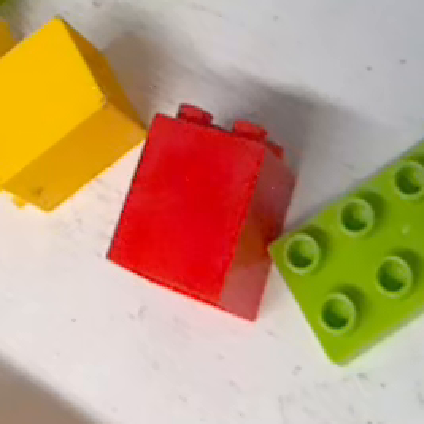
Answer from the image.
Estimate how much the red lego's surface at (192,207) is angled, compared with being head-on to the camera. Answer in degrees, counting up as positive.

12

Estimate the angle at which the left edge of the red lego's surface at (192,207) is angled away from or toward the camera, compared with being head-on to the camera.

away from the camera by 19°

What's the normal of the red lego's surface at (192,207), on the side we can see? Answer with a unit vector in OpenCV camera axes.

x=-0.30, y=-0.20, z=-0.93

